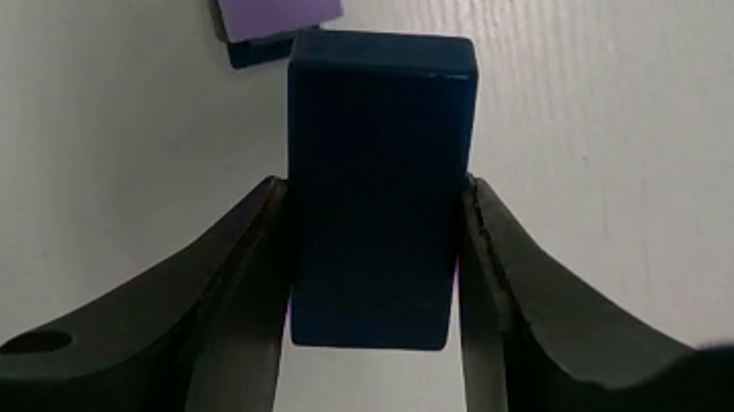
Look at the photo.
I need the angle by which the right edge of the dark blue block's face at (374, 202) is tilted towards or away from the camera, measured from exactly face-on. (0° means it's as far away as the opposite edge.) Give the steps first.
Normal (right, down, forward): (0.00, 0.52, -0.85)
Result: Away from the camera by 1°
